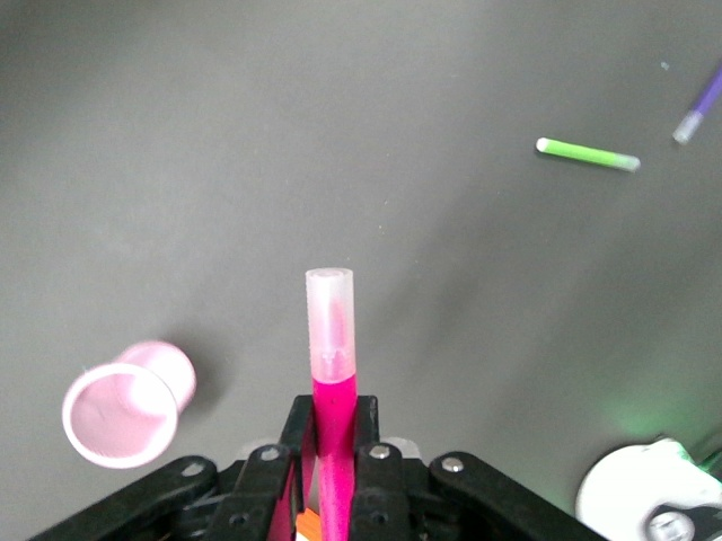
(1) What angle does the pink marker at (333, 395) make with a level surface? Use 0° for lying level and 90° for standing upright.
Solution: 5 degrees
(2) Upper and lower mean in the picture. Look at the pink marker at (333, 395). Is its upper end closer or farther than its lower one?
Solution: closer
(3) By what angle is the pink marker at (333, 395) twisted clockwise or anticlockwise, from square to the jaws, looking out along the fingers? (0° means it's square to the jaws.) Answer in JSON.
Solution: {"direction": "none", "degrees": 0}
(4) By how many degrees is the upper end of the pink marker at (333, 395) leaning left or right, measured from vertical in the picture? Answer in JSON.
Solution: {"direction": "left", "degrees": 2}
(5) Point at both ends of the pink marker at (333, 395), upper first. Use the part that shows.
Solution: (329, 268) and (338, 540)
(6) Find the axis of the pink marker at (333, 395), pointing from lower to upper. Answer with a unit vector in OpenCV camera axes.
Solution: (-0.02, -0.98, -0.18)
